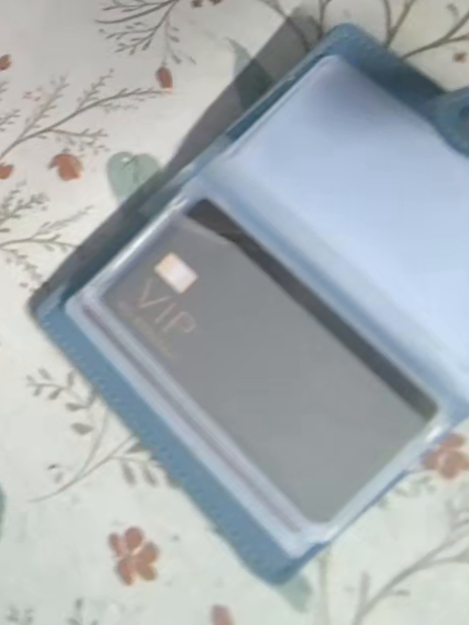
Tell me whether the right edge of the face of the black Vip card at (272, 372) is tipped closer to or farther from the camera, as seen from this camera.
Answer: farther from the camera
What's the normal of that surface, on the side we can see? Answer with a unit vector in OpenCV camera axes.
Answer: (0.33, 0.05, -0.94)
